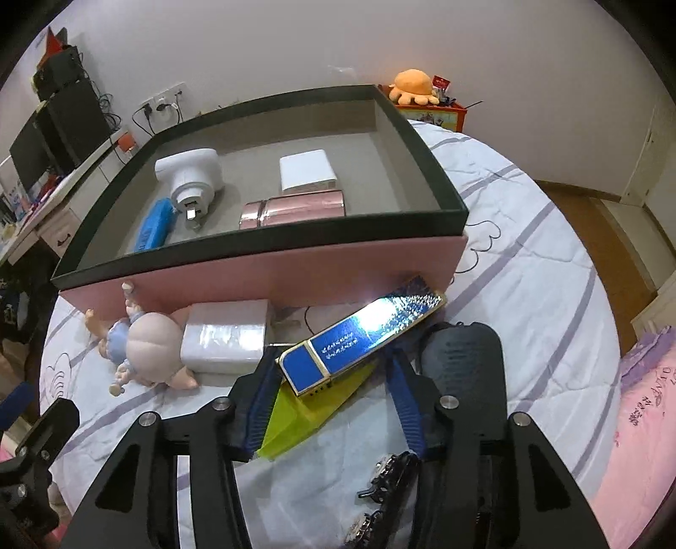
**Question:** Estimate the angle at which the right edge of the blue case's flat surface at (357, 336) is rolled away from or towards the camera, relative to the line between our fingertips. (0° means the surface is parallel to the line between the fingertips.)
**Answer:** 1 degree towards

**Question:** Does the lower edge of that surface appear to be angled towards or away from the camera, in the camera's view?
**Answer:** towards

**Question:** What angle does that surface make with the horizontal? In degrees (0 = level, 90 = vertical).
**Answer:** 6 degrees

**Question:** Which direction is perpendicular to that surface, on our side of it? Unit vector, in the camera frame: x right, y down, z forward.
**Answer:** (0.01, -0.55, -0.84)

